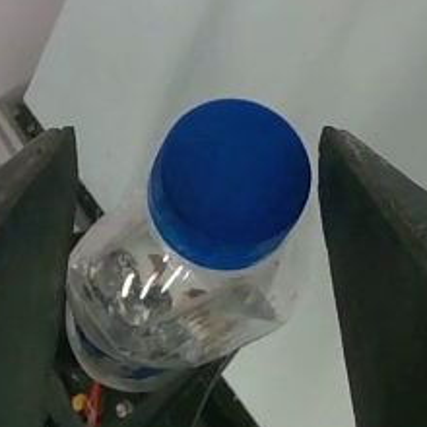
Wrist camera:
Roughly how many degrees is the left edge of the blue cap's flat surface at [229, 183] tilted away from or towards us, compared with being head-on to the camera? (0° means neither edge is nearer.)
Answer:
2° towards us
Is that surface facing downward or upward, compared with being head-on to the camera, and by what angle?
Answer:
11° upward
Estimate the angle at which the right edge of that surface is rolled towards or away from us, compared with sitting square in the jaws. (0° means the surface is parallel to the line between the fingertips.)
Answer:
1° away from us
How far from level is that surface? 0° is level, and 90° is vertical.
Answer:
48°
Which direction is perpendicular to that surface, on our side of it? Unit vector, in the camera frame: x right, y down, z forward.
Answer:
x=0.02, y=-0.16, z=-0.99
